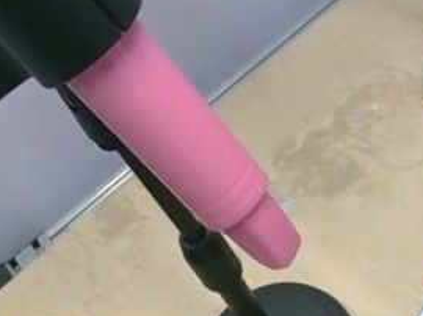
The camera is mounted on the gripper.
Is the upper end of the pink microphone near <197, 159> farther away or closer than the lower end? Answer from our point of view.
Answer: Closer.
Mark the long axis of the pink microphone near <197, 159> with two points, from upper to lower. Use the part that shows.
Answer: <94, 53> and <294, 259>
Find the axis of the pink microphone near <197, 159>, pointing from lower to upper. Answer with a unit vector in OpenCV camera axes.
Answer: (-0.63, -0.65, -0.43)
